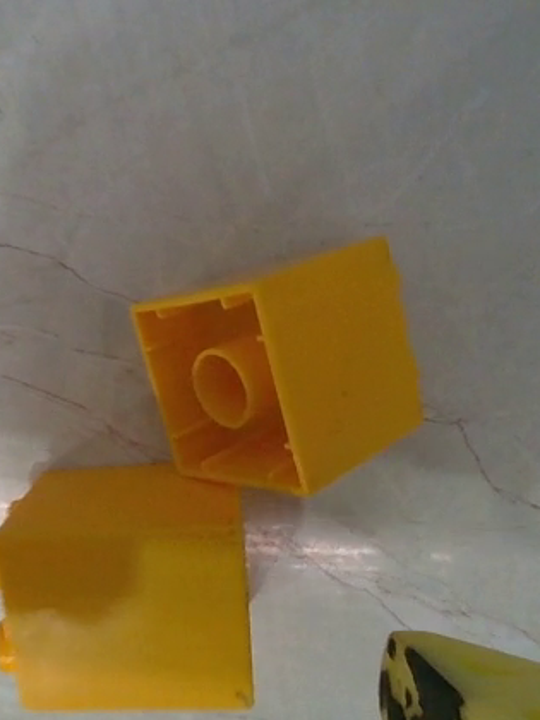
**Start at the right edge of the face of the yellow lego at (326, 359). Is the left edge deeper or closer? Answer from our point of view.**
Closer

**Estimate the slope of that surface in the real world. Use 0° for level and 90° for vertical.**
43°

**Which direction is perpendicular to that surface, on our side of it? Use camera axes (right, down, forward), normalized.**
x=0.70, y=-0.06, z=-0.71

